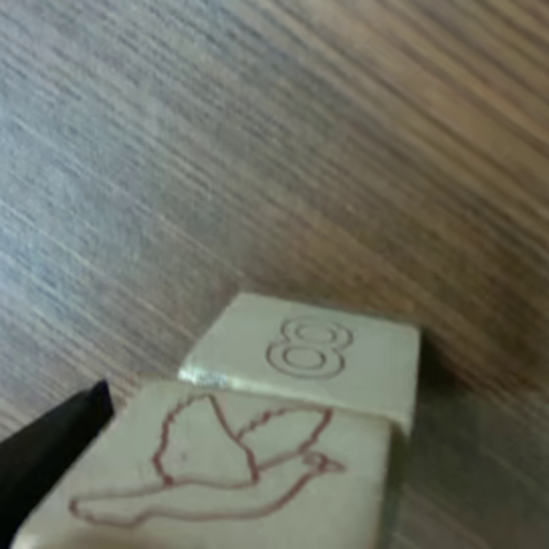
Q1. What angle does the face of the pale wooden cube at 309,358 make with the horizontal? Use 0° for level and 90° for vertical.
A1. 87°

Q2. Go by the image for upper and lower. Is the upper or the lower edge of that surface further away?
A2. Upper

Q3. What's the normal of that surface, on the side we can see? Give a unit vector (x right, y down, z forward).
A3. x=0.13, y=-0.90, z=-0.42

